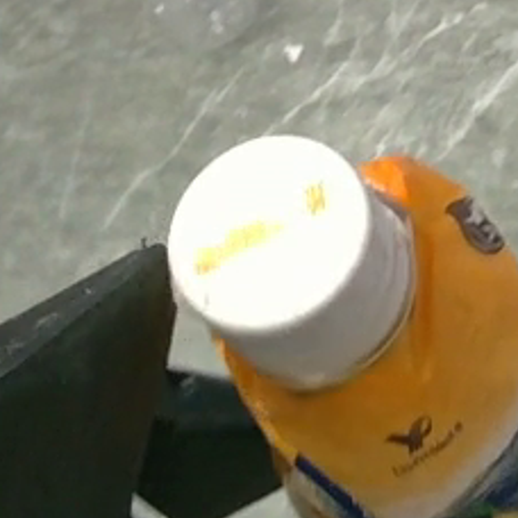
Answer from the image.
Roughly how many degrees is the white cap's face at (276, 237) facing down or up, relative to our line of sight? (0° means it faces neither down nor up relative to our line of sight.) Up by 19 deg
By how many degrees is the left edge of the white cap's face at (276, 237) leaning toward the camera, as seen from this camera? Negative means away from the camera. -18
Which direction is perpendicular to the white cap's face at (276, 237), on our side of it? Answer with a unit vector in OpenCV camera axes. (-0.31, -0.30, -0.90)
